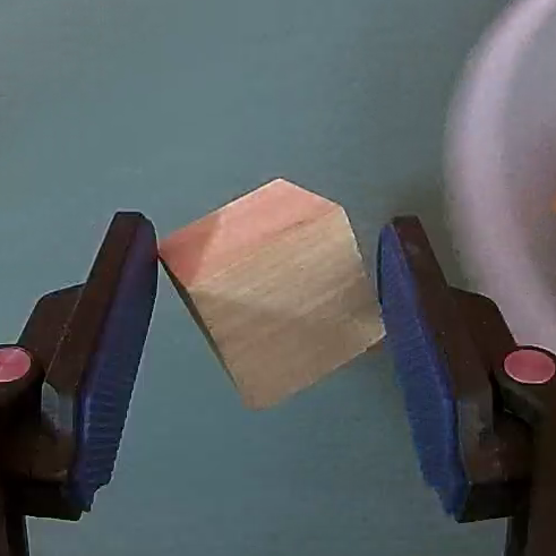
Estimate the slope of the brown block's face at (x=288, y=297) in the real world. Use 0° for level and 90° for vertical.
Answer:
57°
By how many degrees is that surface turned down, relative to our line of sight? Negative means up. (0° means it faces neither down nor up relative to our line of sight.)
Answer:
9
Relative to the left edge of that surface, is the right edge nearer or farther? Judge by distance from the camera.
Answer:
farther
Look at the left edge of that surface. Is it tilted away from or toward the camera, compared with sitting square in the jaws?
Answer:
toward
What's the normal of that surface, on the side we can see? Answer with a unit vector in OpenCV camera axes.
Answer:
[0.47, 0.11, -0.87]
